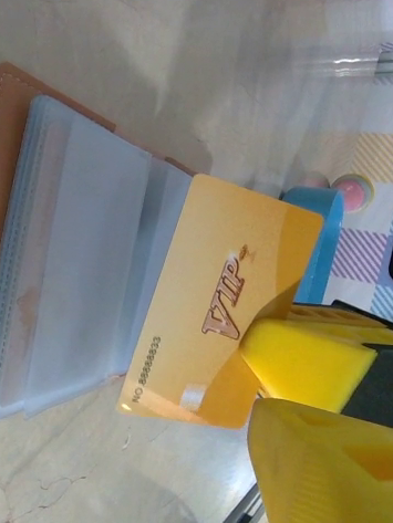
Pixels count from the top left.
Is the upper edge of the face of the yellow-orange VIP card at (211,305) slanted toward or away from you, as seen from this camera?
Toward me
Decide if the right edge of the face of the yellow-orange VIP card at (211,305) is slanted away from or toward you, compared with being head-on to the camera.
Away from me
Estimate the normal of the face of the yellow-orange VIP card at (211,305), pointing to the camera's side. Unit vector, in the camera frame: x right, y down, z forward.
[0.39, 0.23, -0.89]
